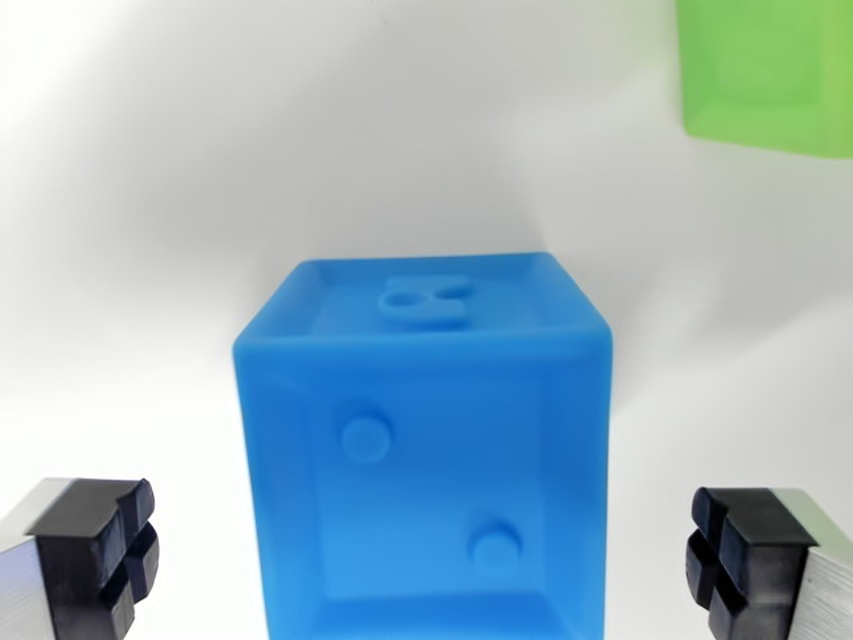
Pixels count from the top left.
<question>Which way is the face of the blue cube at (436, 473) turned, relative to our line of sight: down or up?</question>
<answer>down</answer>
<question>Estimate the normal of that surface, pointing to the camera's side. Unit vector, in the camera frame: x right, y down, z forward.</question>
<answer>x=0.00, y=0.29, z=-0.96</answer>
